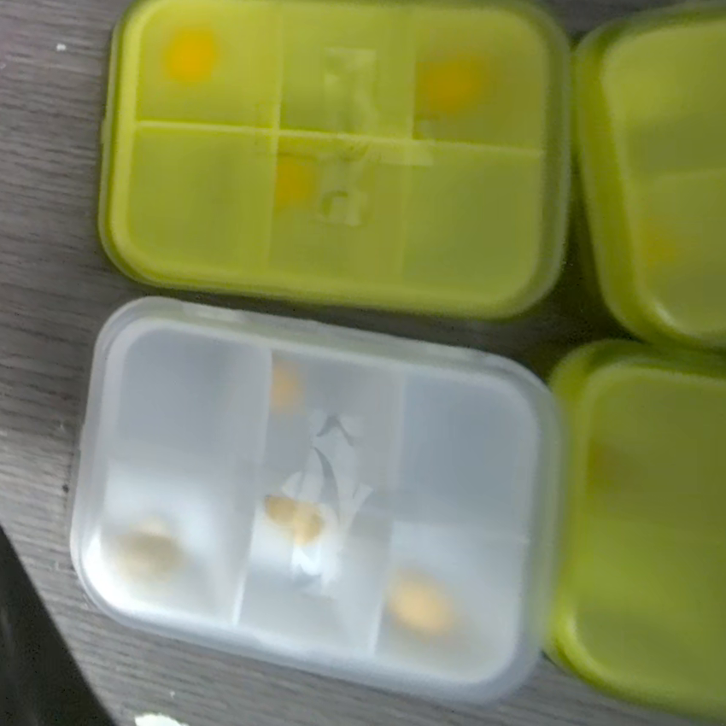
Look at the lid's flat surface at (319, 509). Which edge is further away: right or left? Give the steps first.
Normal (right, down, forward): x=0.42, y=0.11, z=-0.90
Result: right

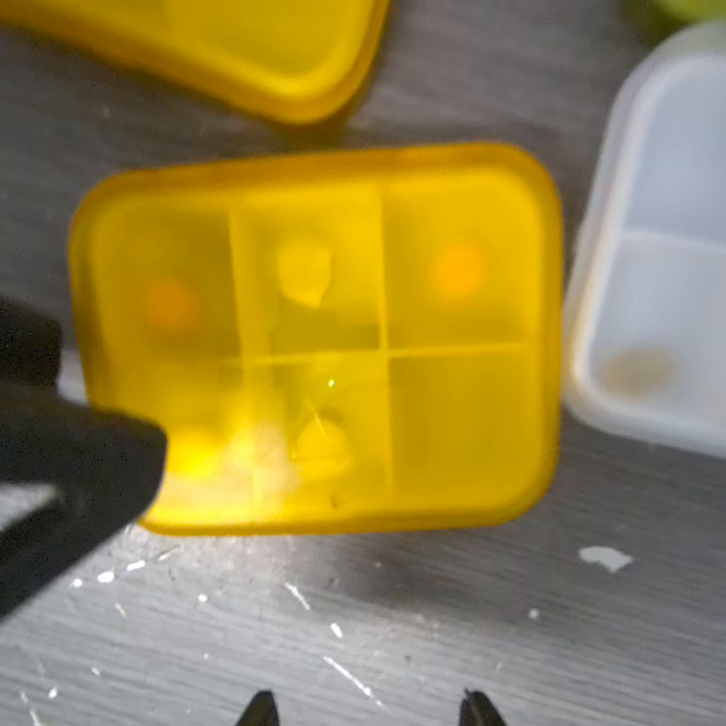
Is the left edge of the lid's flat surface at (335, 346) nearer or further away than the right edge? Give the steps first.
Normal (right, down, forward): x=-0.09, y=0.05, z=-0.99
Result: further away

